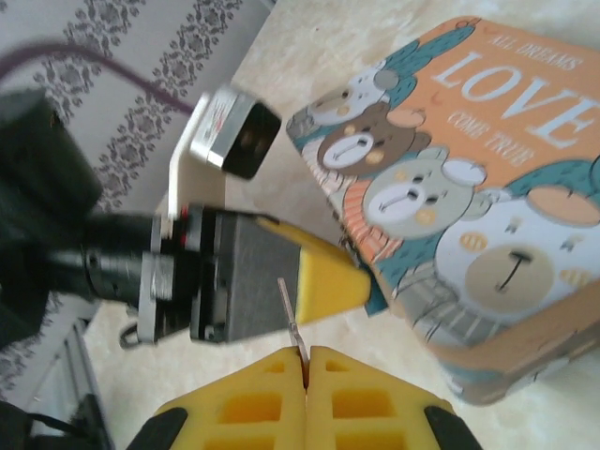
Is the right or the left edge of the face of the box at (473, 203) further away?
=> Left.
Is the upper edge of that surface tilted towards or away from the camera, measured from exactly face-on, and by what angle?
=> 37 degrees away.
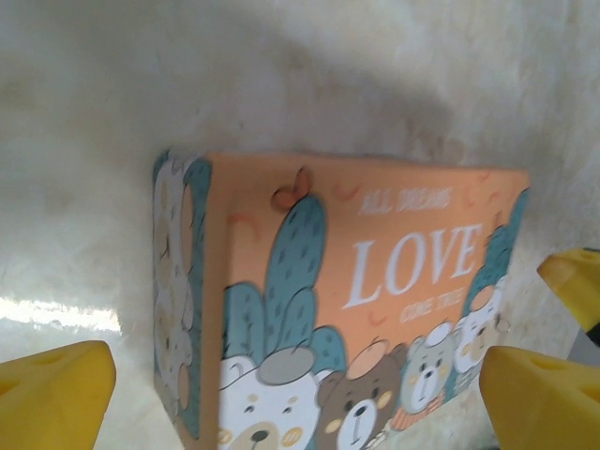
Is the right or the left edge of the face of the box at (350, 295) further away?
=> Right.
